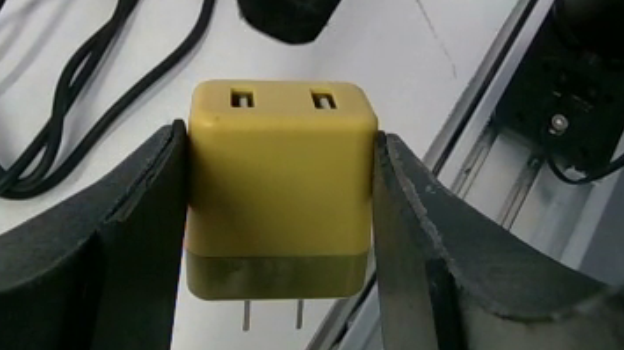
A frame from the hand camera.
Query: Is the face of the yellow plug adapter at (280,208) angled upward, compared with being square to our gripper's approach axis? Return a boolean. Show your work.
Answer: Normal (right, down, forward): (0.08, 0.49, -0.87)
Fingers: (0.01, -0.86, 0.51)
Result: true
